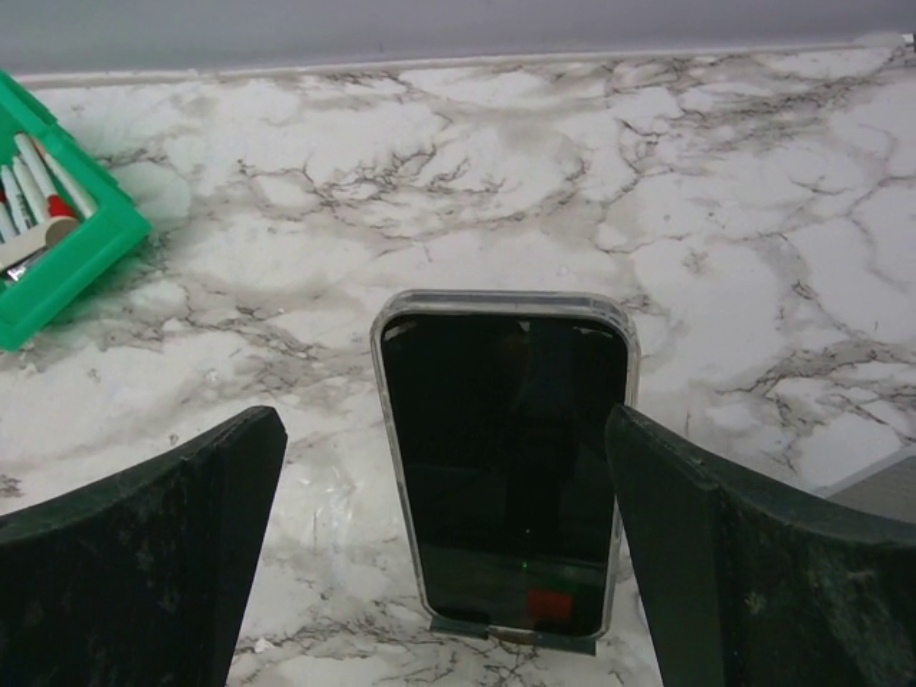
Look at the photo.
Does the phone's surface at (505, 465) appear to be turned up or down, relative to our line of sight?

Down.

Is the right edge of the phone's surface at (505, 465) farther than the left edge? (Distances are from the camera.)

No.

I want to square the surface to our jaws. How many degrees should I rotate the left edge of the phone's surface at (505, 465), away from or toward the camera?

Turn it toward the camera by 11 degrees.

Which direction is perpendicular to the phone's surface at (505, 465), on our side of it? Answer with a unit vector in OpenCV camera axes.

(-0.20, 0.51, -0.83)

